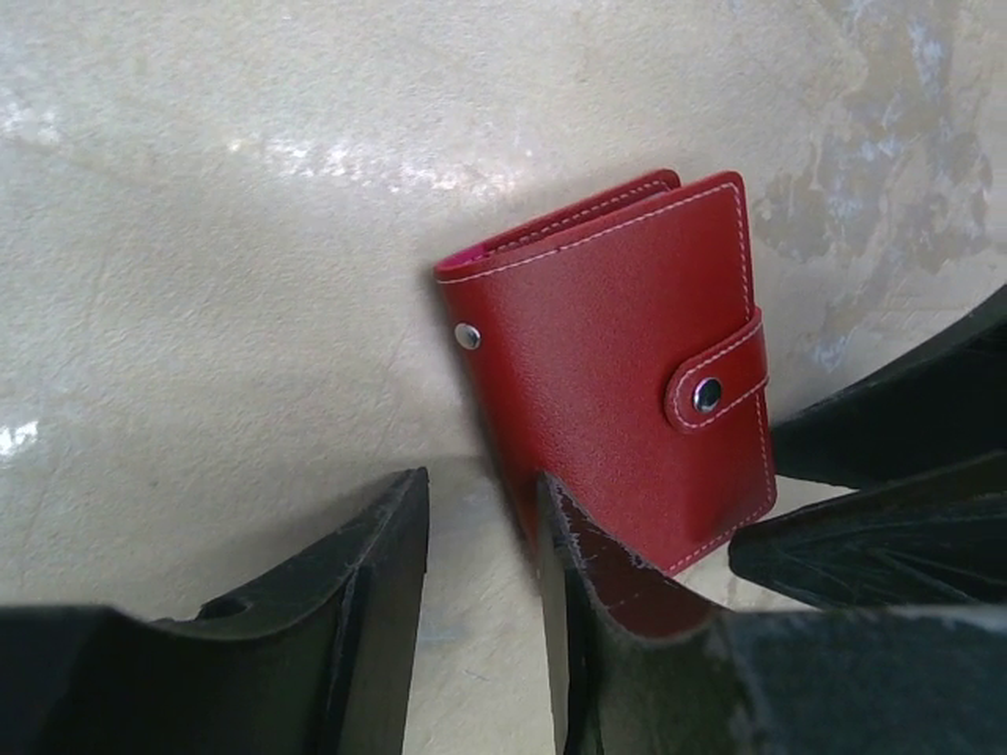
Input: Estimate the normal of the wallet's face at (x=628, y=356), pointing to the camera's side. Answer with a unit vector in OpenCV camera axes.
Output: [0.40, 0.25, -0.88]
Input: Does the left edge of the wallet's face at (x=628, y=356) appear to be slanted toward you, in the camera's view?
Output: Yes.
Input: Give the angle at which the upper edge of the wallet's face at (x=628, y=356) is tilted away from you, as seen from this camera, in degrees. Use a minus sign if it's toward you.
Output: -15
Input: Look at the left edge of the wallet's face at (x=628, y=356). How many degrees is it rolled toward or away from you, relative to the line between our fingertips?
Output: Toward by 24 degrees.
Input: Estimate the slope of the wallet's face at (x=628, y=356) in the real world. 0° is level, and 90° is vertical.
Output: 3 degrees.
